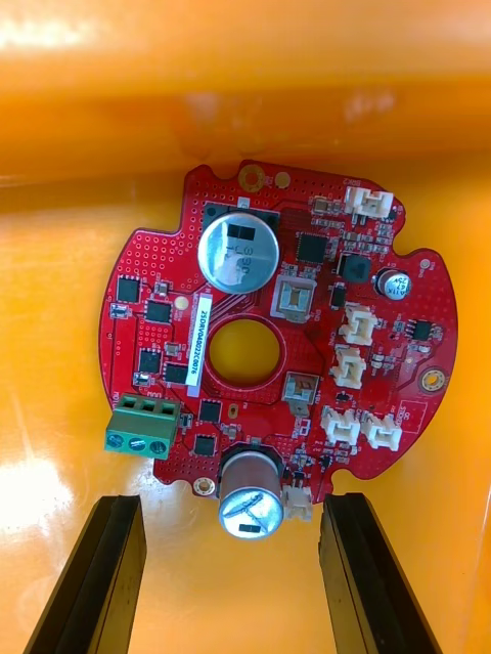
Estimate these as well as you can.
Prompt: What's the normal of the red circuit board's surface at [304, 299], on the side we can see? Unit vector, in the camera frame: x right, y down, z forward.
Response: [0.03, 0.29, -0.96]

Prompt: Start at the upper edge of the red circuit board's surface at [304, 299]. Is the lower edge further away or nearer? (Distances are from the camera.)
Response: further away

